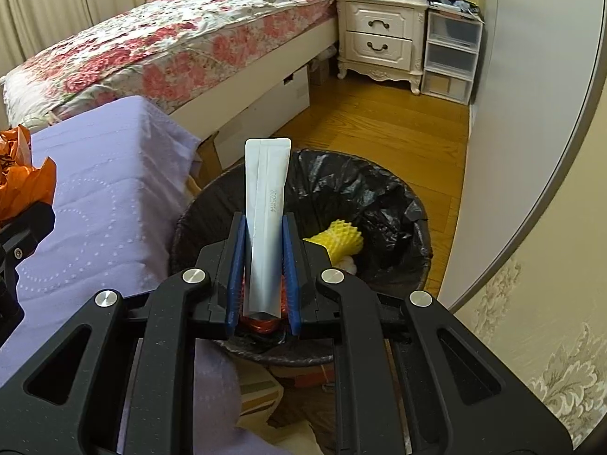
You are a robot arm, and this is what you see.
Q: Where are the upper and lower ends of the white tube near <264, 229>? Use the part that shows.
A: <265, 138> and <262, 319>
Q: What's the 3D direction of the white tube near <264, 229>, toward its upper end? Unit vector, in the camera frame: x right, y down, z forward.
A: [-0.06, -0.89, 0.45]
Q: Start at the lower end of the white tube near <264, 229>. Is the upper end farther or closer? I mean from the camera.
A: Farther
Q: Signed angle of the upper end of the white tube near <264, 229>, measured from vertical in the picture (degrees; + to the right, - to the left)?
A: 1
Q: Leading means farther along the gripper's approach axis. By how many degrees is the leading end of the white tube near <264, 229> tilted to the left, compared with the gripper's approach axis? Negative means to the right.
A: -1
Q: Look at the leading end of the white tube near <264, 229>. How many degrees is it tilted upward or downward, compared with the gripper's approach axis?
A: 33° up
